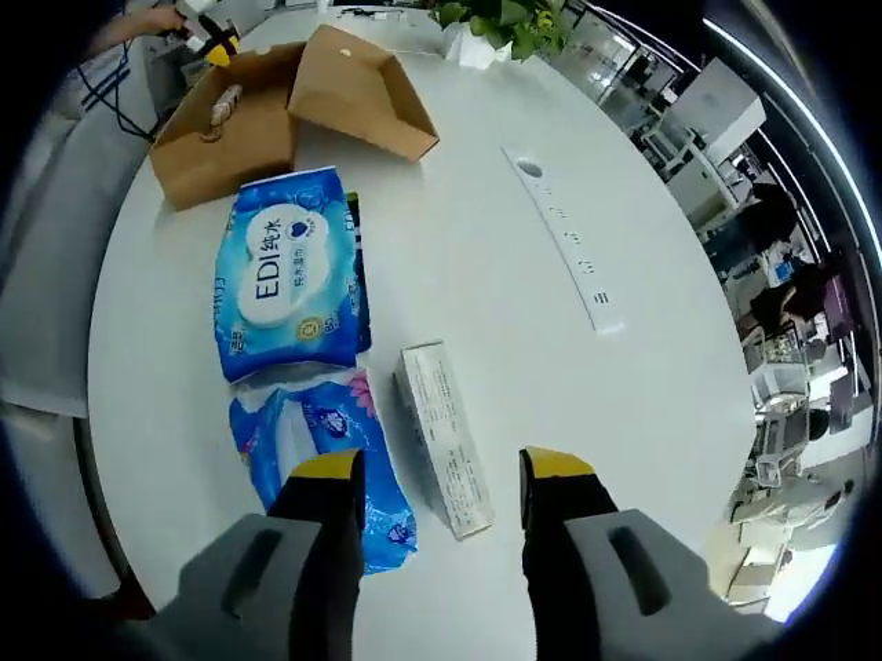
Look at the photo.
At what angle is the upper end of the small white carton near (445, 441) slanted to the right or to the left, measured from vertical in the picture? 18 deg left
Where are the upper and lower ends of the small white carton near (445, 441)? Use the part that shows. (416, 344) and (477, 535)
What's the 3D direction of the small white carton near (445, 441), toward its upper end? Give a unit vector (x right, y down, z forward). [-0.29, -0.92, 0.26]
